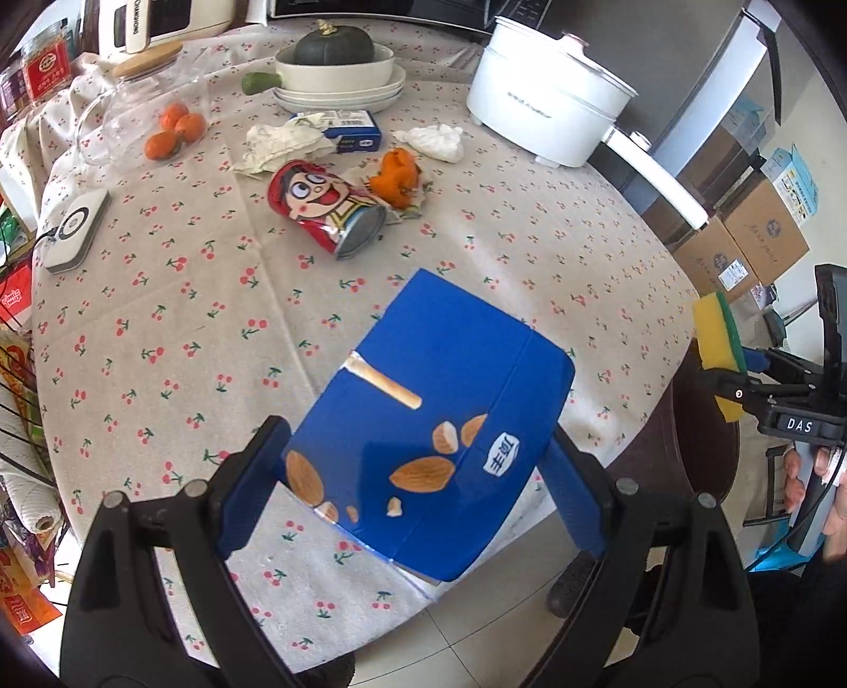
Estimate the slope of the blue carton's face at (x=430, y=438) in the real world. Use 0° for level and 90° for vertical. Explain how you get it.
Normal (right, down, forward): [0.12, -0.37, -0.92]
Up: [0.26, -0.41, -0.88]
Result: 9°.
